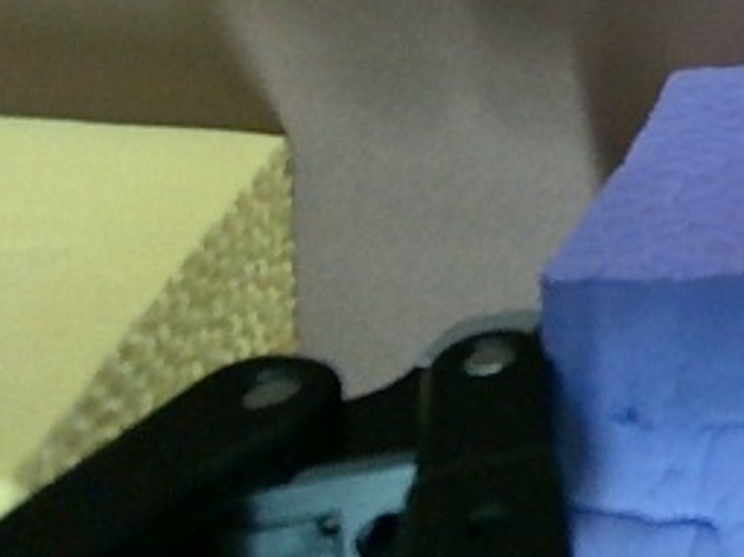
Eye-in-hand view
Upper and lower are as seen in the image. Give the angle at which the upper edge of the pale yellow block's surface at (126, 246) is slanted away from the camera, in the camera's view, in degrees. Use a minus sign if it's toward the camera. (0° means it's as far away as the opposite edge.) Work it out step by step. Normal (right, down, forward): [-0.07, -0.77, -0.63]
Result: 54
